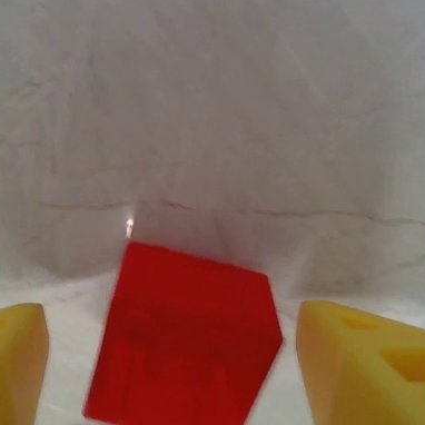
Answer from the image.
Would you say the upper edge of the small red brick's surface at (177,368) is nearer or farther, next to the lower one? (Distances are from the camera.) Nearer.
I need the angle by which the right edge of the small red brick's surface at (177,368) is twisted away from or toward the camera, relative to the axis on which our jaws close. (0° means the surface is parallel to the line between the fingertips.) 5° toward.
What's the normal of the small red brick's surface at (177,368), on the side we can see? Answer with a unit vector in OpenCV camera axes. (0.01, 0.38, -0.92)
